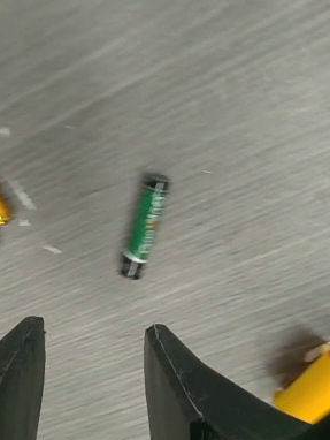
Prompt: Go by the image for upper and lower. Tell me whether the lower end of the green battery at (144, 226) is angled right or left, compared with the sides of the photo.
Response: Left.

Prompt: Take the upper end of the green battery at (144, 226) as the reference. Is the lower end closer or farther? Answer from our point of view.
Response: Farther.

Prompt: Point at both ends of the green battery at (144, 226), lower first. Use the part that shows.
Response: (129, 277) and (159, 174)

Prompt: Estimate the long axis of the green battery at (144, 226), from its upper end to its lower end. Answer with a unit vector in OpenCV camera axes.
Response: x=-0.28, y=0.94, z=0.19

